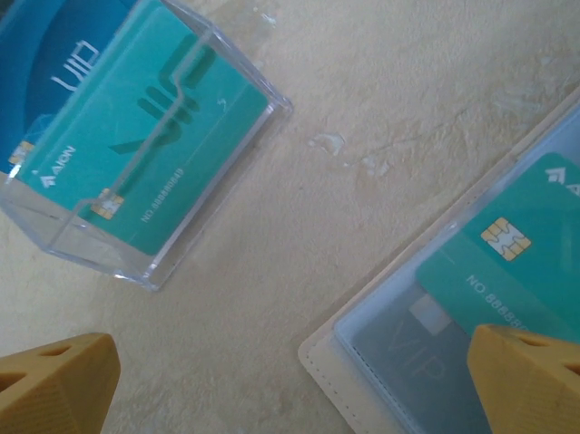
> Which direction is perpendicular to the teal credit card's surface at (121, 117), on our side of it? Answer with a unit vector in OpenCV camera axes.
[0.31, 0.25, -0.92]
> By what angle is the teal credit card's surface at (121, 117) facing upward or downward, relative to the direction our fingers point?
Upward by 11°
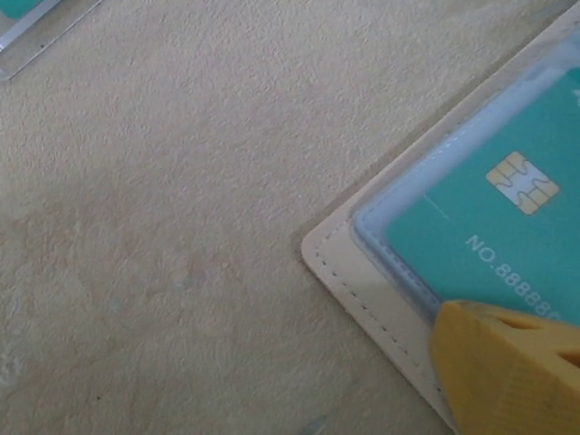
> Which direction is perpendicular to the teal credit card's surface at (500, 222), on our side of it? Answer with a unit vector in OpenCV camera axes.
[0.00, -0.11, -0.99]
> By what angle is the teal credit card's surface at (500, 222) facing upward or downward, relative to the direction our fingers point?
Upward by 40°
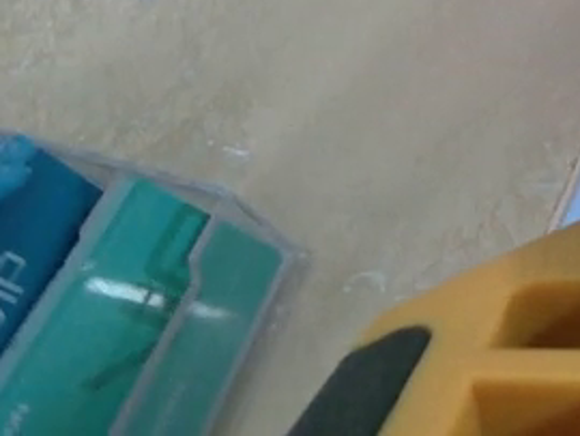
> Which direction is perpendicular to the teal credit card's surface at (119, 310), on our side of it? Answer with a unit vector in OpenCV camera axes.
[0.52, -0.10, -0.85]
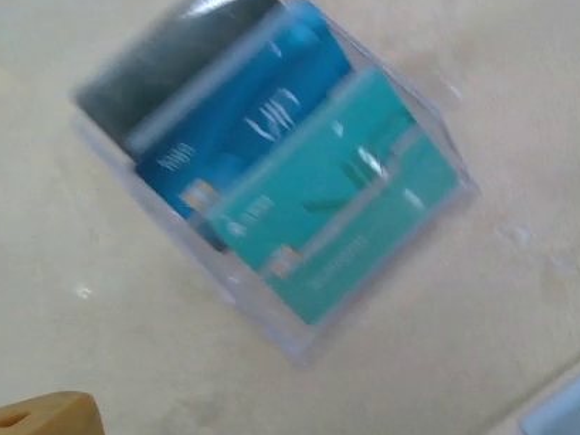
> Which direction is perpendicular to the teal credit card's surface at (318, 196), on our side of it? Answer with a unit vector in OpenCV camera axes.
[0.24, 0.17, -0.96]
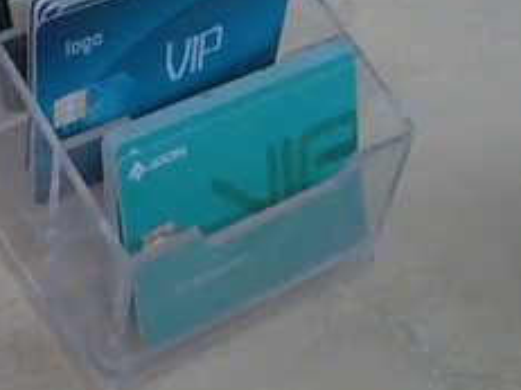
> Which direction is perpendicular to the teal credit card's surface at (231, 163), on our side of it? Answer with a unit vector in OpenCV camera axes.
[0.73, 0.21, -0.65]
